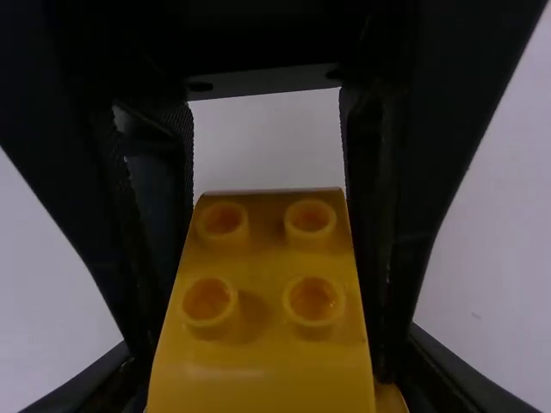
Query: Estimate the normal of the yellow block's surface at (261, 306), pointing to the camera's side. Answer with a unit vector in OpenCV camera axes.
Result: x=-0.06, y=-0.64, z=-0.76
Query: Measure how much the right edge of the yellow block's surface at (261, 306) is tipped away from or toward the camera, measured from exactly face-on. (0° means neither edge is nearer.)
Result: toward by 6 degrees
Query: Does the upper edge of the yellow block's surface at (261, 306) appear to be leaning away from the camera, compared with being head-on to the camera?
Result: yep
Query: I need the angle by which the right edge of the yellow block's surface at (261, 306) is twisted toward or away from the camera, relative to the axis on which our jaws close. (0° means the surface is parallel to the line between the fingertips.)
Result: toward by 2 degrees
